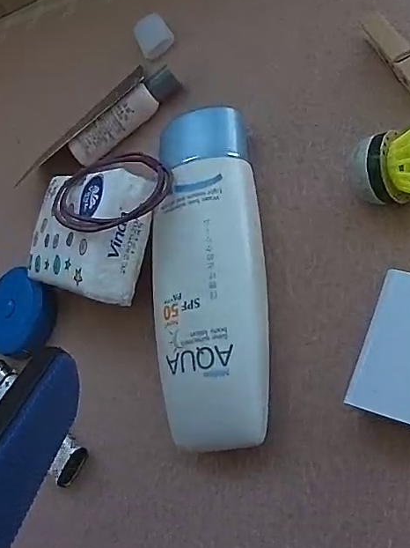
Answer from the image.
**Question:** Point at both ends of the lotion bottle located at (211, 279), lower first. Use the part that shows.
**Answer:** (218, 451) and (208, 107)

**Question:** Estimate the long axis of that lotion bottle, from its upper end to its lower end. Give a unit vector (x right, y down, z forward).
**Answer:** (0.02, 0.93, -0.37)

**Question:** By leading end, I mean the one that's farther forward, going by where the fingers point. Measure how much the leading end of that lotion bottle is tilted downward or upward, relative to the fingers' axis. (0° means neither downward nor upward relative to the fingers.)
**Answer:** 47° upward

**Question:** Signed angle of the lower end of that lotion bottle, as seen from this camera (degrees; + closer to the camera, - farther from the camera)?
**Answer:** 23

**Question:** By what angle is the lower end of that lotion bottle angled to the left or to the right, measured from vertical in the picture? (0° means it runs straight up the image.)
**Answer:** 2° to the right

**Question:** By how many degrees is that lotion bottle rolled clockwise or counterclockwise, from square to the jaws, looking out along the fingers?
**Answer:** 6° counterclockwise

